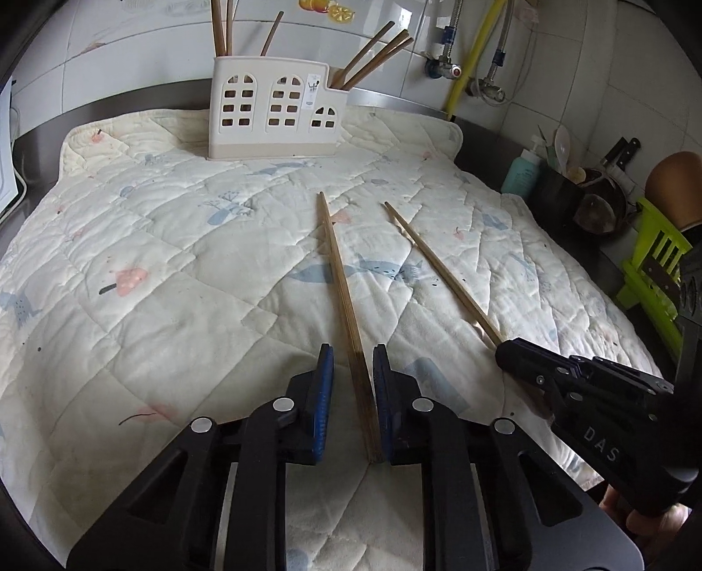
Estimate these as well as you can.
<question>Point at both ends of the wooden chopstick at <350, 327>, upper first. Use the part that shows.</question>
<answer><322, 191> and <379, 462></answer>
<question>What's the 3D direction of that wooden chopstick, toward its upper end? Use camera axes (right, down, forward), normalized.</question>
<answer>[-0.17, -0.69, 0.70]</answer>
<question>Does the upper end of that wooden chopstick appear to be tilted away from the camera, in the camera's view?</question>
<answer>yep</answer>
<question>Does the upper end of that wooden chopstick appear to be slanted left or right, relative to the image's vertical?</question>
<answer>left</answer>
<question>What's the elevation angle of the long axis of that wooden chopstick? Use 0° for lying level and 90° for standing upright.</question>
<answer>0°</answer>
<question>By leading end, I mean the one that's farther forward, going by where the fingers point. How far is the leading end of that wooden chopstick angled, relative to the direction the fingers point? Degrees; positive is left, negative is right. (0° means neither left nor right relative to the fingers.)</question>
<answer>11</answer>
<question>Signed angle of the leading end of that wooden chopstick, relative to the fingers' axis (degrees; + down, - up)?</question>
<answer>-29</answer>
